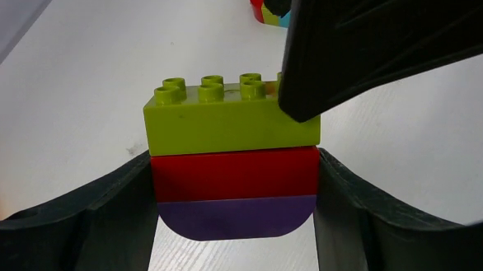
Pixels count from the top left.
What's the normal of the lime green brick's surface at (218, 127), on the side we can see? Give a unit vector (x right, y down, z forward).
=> (0.03, 0.33, -0.95)
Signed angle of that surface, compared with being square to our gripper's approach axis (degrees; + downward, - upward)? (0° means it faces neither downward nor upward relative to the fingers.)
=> -34
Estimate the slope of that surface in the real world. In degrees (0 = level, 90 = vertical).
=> 35°
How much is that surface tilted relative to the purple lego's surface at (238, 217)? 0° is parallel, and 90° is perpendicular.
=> 4°
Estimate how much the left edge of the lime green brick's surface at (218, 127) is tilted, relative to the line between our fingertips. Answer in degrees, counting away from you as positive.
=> -3
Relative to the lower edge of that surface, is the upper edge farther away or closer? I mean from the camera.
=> closer
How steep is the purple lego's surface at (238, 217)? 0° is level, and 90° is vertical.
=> 39°
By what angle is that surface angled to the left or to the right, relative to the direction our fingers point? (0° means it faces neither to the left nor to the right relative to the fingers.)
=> 4° right
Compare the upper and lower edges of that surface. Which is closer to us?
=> upper
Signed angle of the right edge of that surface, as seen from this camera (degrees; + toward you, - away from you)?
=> -2
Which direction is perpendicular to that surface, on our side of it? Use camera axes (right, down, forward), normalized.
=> (0.04, 0.39, -0.92)
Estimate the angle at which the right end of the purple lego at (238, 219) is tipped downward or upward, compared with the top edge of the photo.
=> 3° up
